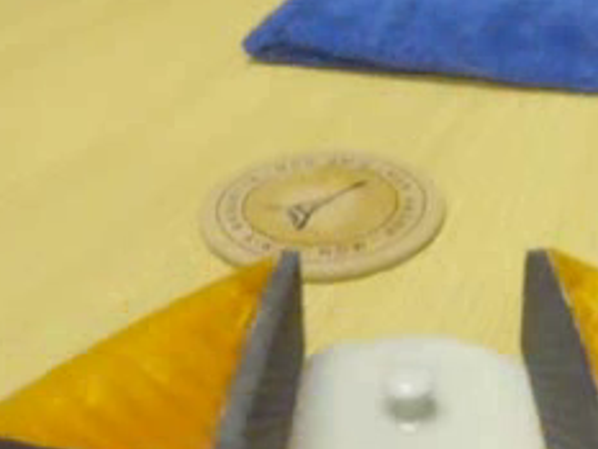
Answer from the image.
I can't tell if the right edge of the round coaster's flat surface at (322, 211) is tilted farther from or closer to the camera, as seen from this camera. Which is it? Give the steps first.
Normal (right, down, forward): [-0.11, -0.79, -0.60]
Result: Closer to the camera.

